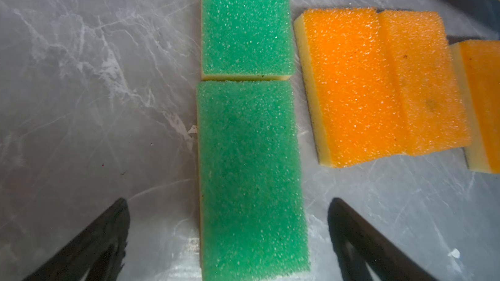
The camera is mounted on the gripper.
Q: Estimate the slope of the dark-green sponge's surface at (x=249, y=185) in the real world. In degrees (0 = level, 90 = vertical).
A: 1°
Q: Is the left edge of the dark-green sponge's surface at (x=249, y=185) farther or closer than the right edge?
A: Closer
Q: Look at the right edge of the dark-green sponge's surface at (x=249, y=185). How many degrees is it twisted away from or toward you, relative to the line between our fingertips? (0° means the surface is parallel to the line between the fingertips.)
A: Away from me by 12°
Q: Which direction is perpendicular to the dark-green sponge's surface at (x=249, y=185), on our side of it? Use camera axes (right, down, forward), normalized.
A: (0.30, 0.05, -0.95)
